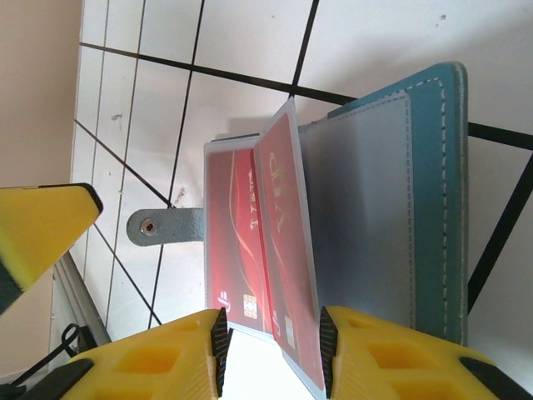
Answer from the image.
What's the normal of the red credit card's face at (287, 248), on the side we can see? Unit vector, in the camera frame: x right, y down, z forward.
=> (-0.96, 0.10, -0.25)
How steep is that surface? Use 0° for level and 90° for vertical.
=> 28°.
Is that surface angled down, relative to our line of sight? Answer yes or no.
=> Yes.
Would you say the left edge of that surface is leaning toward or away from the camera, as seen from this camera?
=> Away.
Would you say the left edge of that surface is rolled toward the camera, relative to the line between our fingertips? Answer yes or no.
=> No.
